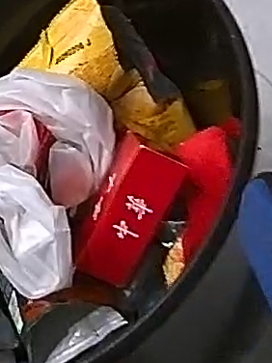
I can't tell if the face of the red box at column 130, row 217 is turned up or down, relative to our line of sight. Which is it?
down

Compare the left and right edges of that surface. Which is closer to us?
the left edge

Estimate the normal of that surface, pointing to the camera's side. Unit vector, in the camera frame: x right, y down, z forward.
(0.26, 0.23, -0.94)

